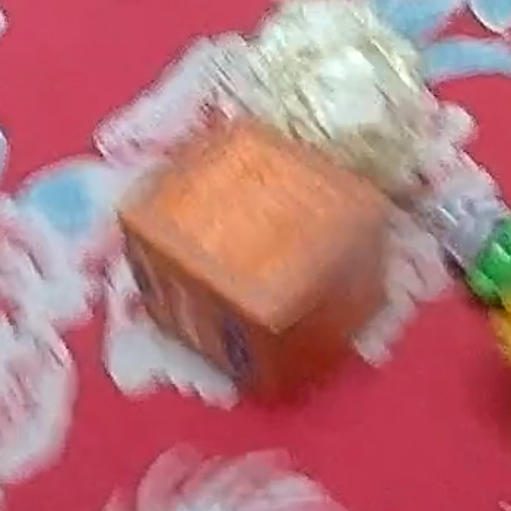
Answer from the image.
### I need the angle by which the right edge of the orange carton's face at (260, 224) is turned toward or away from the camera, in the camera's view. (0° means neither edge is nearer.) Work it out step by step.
Normal (right, down, forward): x=-0.06, y=-0.55, z=-0.83
Result: Toward by 4 degrees.

